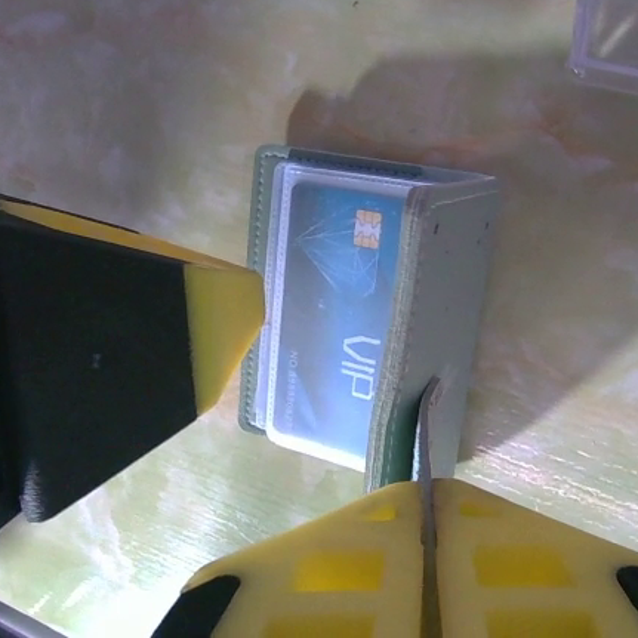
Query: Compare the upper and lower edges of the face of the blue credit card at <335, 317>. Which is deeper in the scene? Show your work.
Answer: Normal (right, down, forward): (-0.49, 0.23, -0.84)
Result: lower
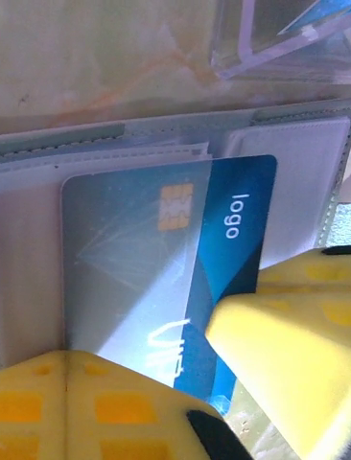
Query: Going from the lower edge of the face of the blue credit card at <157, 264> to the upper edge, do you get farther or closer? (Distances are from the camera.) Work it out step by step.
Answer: Normal (right, down, forward): (0.53, 0.40, -0.75)
Result: closer
